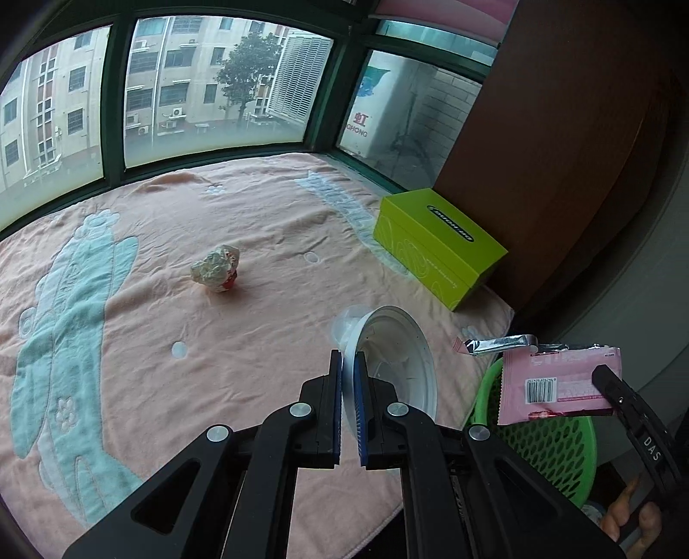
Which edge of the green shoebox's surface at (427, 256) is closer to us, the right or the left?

right

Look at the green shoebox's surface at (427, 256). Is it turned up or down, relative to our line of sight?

down

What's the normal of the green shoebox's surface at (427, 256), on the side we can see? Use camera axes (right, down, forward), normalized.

(-0.78, 0.34, -0.53)

